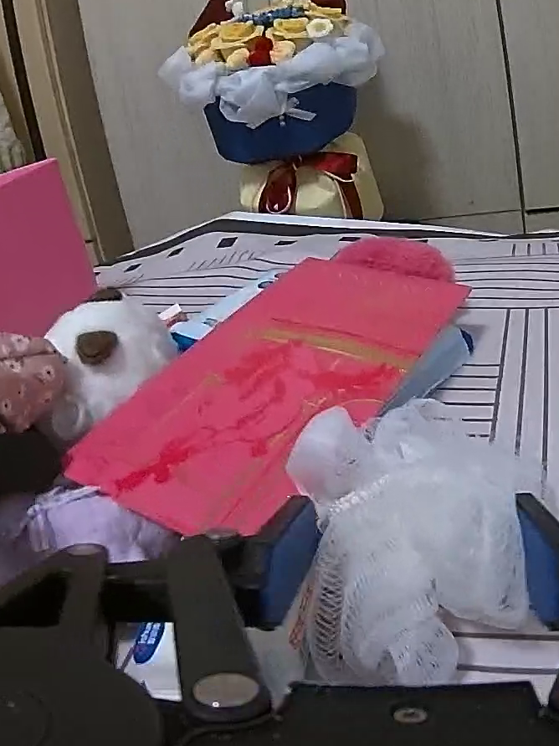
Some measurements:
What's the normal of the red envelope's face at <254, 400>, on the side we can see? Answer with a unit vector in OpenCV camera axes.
x=-0.13, y=-0.82, z=-0.56

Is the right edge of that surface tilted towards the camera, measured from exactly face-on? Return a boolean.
true

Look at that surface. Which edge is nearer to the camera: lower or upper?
lower

